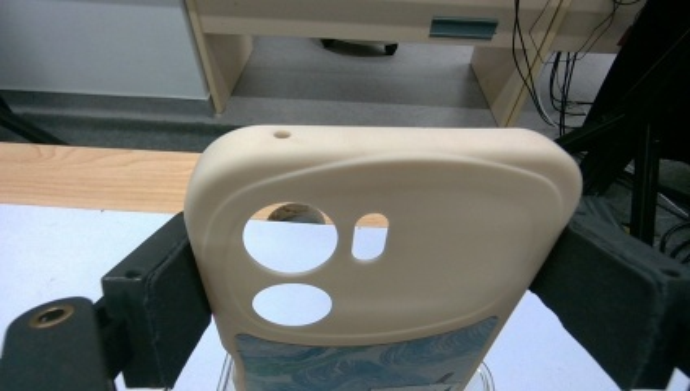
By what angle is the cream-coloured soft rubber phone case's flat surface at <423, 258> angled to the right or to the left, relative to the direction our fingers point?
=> to the right by 5°
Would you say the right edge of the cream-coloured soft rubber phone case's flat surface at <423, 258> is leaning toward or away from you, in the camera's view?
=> away from me
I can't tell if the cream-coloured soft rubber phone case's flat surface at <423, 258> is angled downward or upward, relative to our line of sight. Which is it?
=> downward
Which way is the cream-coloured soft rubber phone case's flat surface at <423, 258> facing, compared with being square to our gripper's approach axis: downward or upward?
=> downward
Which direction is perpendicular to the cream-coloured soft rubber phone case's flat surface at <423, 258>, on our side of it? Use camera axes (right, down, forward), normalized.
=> [0.09, 0.51, -0.86]
